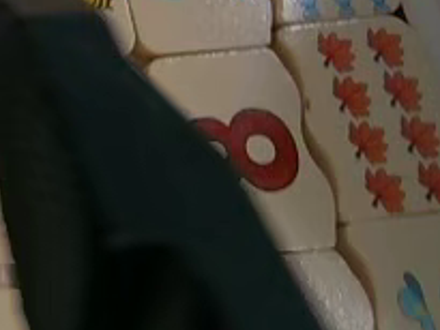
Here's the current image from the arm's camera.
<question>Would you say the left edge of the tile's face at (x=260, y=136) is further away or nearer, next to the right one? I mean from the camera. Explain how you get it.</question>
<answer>Normal (right, down, forward): (0.47, -0.16, -0.87)
Result: Nearer</answer>
